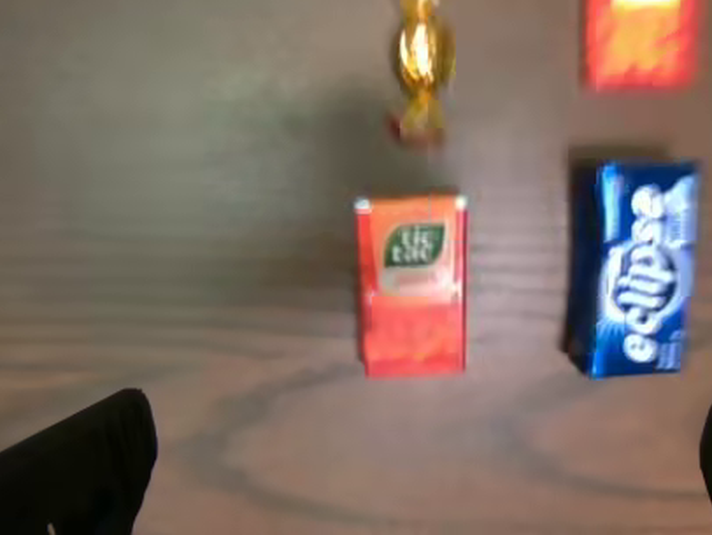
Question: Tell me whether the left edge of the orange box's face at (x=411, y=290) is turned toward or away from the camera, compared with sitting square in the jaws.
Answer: Toward.

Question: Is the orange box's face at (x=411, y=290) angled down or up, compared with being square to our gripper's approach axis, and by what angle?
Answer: Up by 17°.

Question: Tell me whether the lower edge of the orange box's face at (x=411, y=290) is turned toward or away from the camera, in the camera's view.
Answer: Away.

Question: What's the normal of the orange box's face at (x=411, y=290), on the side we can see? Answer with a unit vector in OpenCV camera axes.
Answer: x=0.02, y=0.24, z=-0.97

